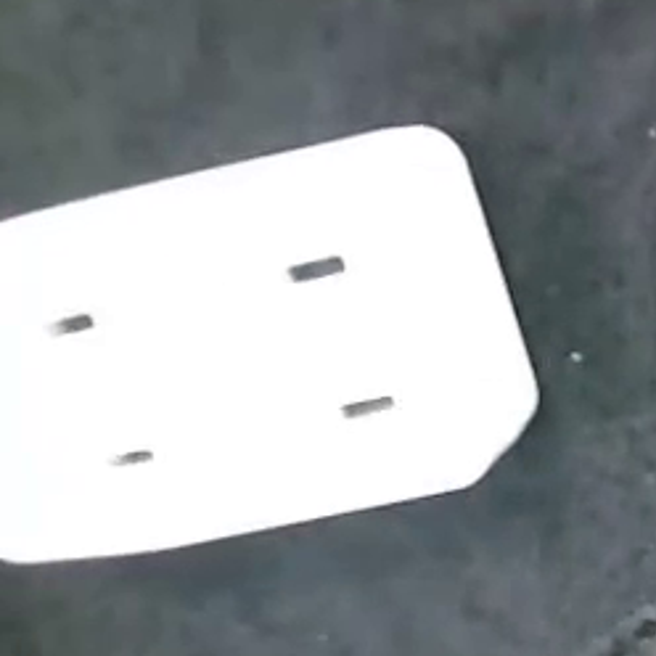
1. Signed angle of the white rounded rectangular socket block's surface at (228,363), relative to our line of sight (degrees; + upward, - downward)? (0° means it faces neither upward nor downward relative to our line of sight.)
-16
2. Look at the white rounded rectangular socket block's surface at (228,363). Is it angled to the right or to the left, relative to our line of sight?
left
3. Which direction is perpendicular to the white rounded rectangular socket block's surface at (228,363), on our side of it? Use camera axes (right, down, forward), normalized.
[-0.37, 0.22, -0.90]
